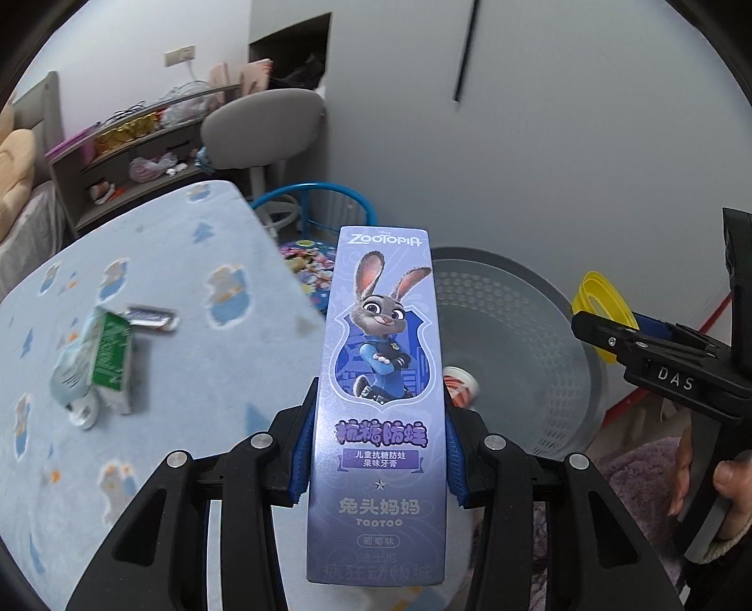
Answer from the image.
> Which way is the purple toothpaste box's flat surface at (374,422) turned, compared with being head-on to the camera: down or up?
up
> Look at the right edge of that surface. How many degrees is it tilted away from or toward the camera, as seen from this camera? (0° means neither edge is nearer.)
2° away
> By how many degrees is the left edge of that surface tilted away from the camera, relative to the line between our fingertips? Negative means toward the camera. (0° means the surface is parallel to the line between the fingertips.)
-1
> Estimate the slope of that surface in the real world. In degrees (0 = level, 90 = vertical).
9°
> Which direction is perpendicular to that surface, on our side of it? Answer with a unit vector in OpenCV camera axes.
[0.03, -0.57, -0.82]
